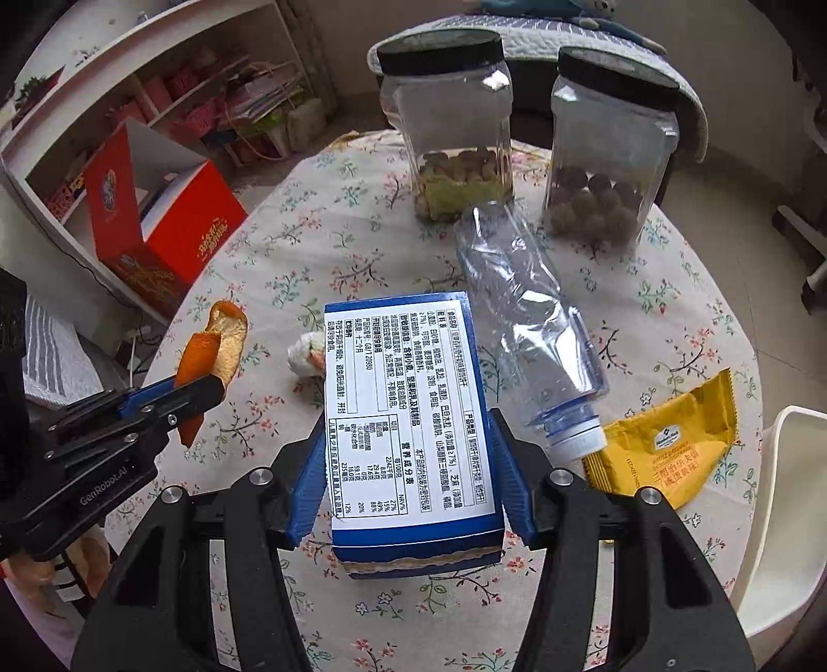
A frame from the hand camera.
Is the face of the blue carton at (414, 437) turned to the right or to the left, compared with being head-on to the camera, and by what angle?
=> To the left by 1 deg
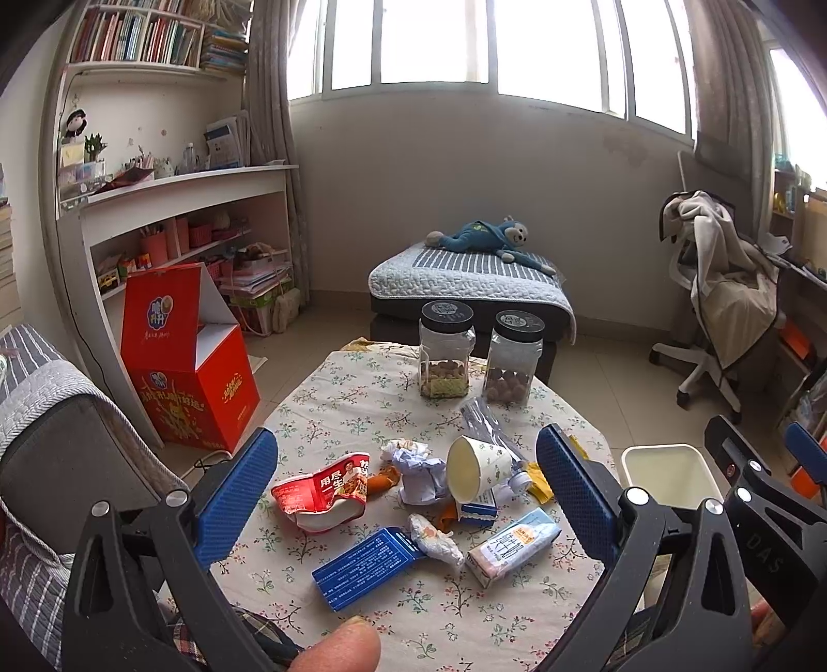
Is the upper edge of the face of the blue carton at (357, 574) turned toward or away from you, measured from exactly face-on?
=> Away from me
